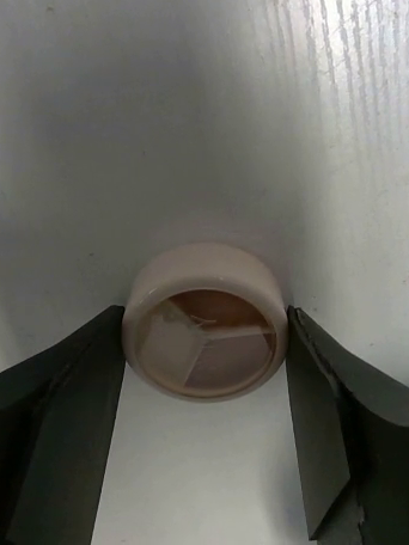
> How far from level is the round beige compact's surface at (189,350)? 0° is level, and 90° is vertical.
14°
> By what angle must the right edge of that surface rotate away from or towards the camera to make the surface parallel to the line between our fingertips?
Turn it towards the camera by 3°
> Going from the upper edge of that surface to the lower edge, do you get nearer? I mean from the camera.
No
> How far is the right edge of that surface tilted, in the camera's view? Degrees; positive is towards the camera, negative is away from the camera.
2
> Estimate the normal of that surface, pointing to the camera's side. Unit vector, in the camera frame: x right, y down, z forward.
[0.00, 0.31, -0.95]
